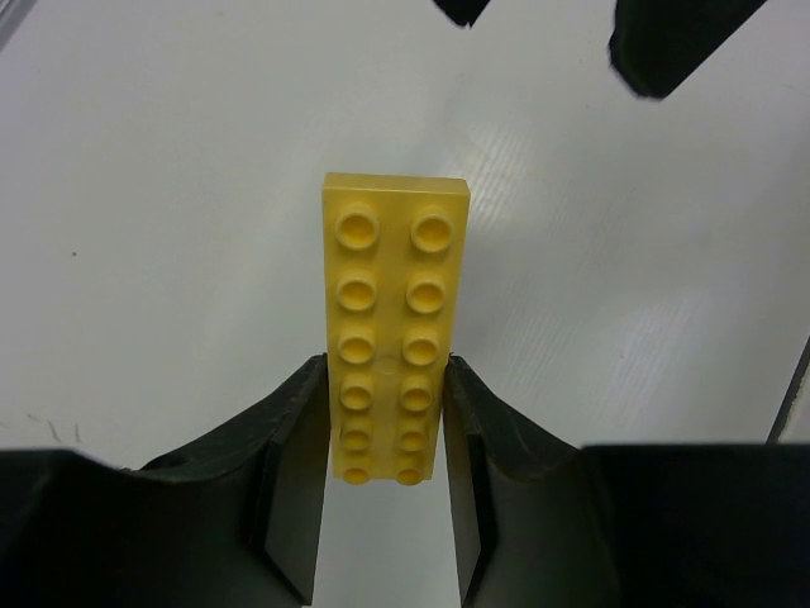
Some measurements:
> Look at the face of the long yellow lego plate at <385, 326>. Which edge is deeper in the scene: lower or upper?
the lower edge
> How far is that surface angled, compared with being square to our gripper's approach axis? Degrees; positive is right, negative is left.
1
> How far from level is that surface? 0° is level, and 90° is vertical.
40°
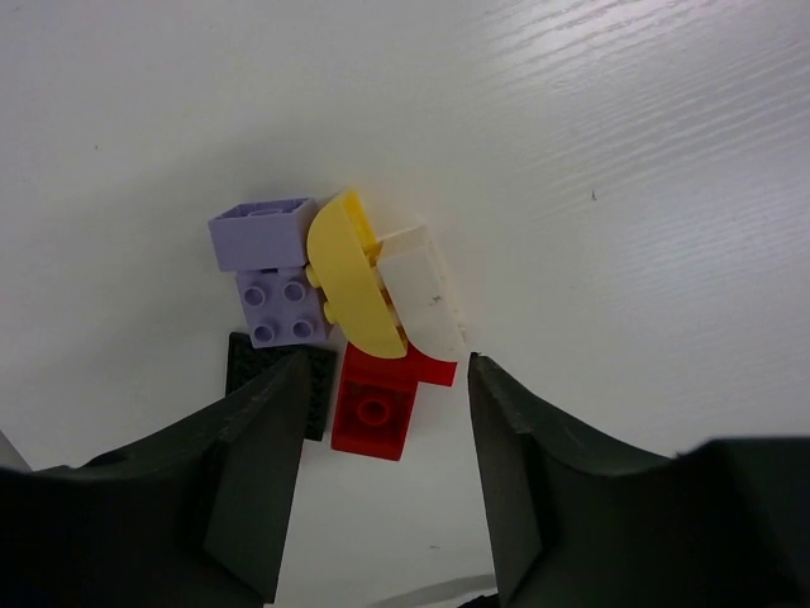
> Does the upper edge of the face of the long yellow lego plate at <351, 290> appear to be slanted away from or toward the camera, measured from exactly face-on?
toward the camera
